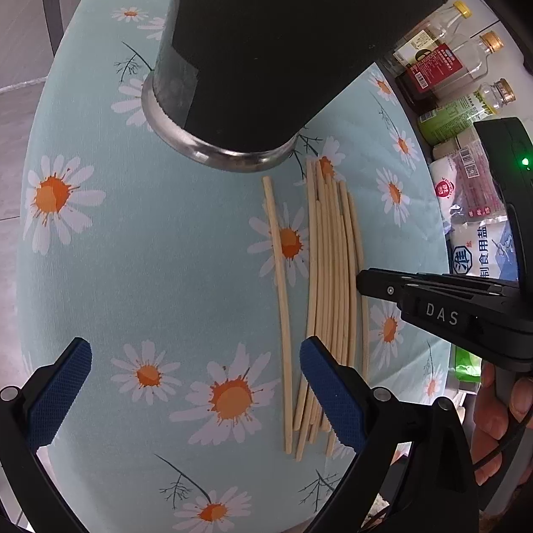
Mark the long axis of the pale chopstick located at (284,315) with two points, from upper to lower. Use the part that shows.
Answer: (265,176) and (286,454)
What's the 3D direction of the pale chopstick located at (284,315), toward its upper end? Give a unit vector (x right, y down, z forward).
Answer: x=-0.12, y=-0.99, z=0.05
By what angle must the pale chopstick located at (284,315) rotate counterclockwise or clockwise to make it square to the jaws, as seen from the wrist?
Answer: Turn it CW by 6 deg
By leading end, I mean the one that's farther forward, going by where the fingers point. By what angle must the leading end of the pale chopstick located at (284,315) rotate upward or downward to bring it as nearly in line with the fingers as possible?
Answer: Turn it down by 70 deg
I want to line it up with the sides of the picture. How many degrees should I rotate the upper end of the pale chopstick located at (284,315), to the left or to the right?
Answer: Turn it right by 4 deg
